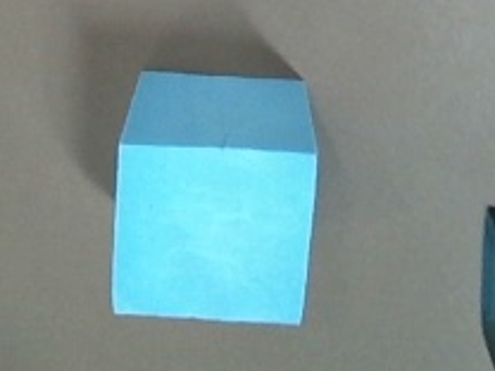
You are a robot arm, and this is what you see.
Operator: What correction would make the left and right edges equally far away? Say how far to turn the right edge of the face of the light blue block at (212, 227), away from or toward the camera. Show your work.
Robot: Normal (right, down, forward): x=0.01, y=0.45, z=-0.89
Result: Turn it 2° away from the camera
